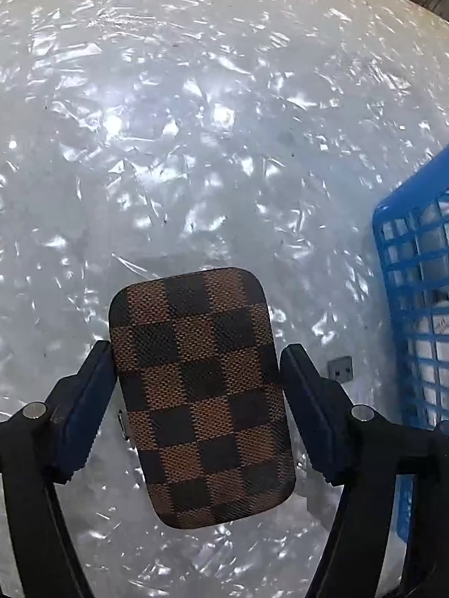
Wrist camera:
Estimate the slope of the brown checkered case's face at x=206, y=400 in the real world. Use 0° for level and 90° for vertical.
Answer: 8 degrees
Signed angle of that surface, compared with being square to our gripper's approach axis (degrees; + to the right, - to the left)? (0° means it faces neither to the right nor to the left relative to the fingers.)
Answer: 4
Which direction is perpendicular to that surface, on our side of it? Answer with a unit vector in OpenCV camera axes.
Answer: x=0.14, y=-0.19, z=-0.97
